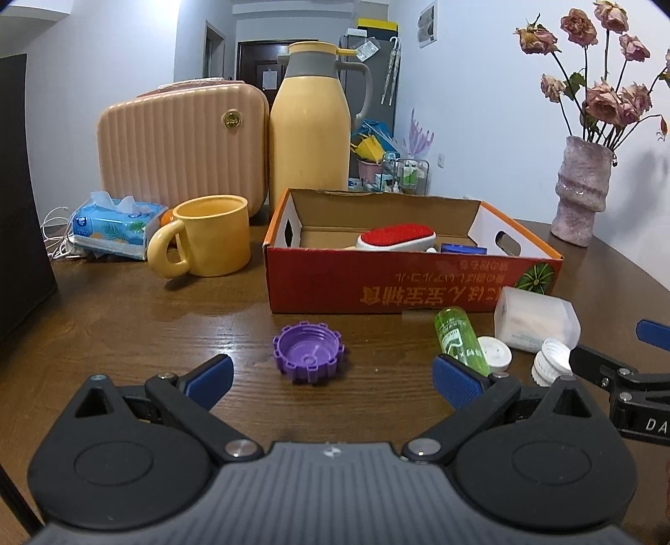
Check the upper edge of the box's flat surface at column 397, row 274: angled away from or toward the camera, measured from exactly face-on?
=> Toward.
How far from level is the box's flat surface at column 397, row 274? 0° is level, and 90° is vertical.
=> 88 degrees.
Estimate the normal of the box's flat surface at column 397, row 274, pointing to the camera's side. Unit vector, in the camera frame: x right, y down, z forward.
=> (0.05, 0.52, -0.85)
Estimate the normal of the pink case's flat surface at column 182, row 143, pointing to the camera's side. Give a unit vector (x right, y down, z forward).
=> (0.13, 0.47, -0.87)
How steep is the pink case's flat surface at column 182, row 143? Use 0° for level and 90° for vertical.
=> 90 degrees.
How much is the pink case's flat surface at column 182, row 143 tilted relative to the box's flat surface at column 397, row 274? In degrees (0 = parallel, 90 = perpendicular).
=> 5 degrees.
